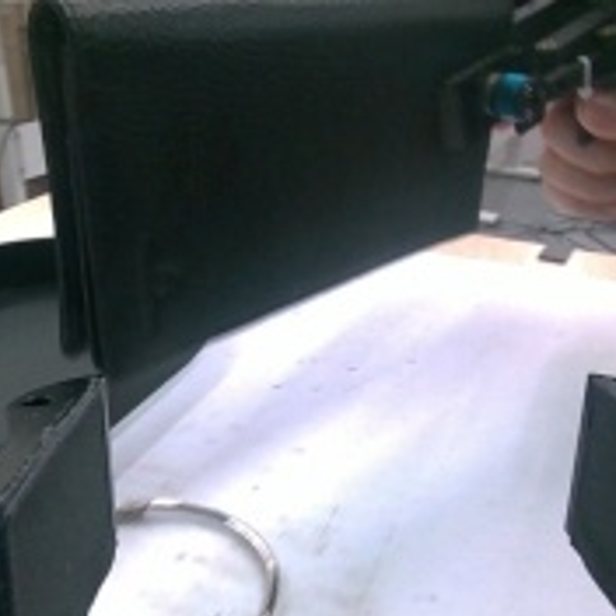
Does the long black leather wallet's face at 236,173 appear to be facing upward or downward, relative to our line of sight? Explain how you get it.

Normal (right, down, forward): x=0.71, y=0.25, z=-0.66
Result: down

